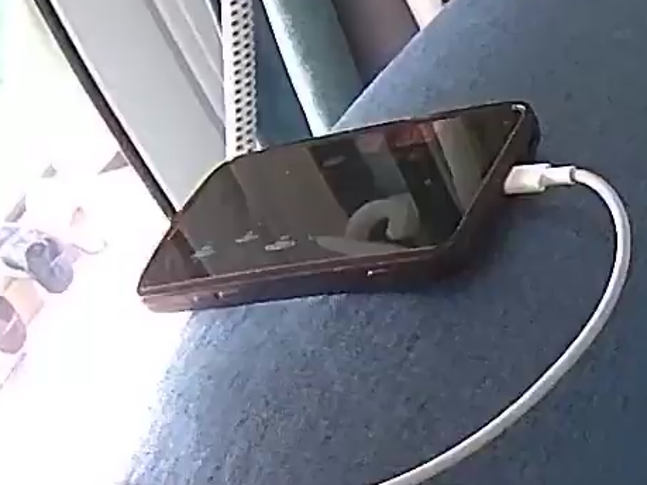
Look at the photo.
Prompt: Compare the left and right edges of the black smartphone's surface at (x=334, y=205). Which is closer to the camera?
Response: Right.

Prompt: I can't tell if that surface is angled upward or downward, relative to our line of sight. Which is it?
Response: Up.

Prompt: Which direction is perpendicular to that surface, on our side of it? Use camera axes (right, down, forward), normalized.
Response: (-0.50, -0.71, -0.50)

